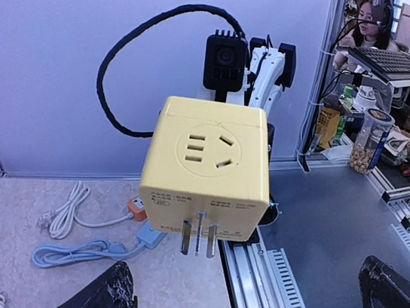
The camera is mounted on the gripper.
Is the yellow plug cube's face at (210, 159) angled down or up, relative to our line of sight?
Up

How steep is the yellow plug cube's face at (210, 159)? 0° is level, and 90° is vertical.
22 deg

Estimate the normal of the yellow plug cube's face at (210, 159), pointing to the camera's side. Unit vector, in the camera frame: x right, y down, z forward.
x=0.06, y=-0.53, z=-0.84

